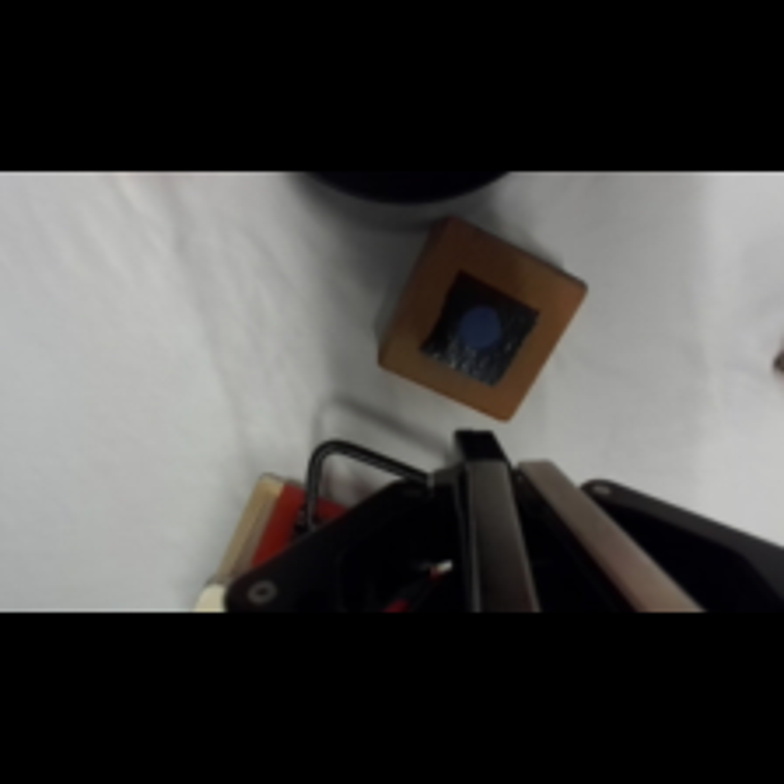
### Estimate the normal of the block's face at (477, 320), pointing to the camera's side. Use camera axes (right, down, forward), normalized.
(0.01, 0.31, -0.95)

